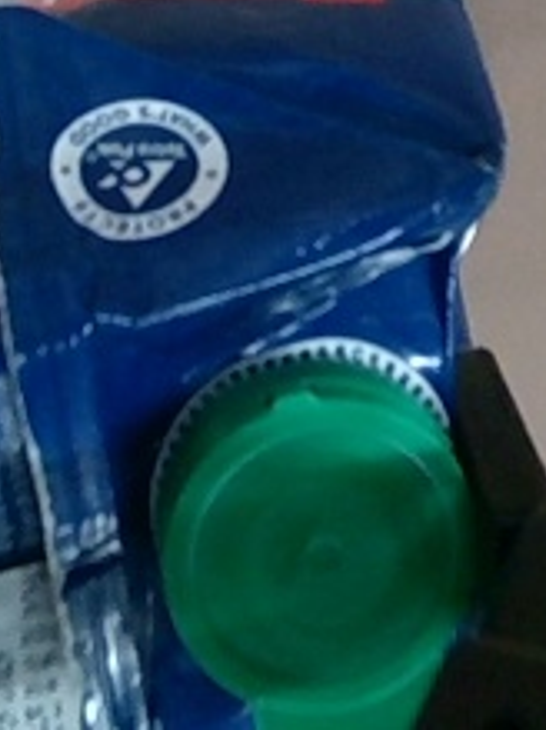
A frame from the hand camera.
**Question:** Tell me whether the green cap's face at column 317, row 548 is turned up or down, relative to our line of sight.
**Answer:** Down.

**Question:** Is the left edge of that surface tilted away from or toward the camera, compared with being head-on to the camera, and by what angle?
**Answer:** 6 deg toward the camera.

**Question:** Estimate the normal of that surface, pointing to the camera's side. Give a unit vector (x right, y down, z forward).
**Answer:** x=0.05, y=0.39, z=-0.92

